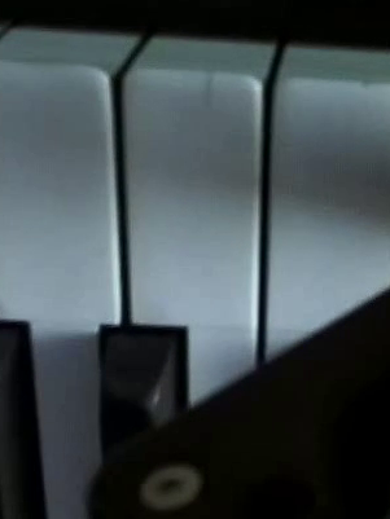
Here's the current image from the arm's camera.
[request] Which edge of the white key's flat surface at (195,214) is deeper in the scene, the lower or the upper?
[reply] lower
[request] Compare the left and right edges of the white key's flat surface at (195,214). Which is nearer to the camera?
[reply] right
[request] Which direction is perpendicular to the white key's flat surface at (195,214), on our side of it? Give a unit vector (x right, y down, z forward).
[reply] x=-0.16, y=0.52, z=-0.84
